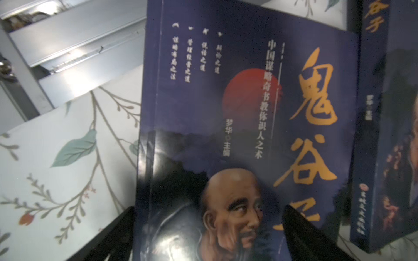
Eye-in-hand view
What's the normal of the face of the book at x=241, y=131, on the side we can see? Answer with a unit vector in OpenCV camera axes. [0.16, 0.07, -0.98]
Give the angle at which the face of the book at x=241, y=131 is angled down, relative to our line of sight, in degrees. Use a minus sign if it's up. 5
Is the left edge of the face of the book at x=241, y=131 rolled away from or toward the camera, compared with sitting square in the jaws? toward
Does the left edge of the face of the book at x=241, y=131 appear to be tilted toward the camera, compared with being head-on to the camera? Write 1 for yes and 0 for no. 1
